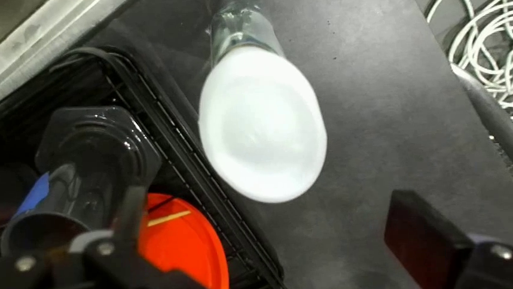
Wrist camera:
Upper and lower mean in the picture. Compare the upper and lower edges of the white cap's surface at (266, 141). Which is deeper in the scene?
the lower edge
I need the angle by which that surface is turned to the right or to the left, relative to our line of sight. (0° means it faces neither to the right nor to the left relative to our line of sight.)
to the right by 4 deg
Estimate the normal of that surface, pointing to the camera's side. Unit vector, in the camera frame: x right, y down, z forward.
(0.04, 0.34, -0.94)
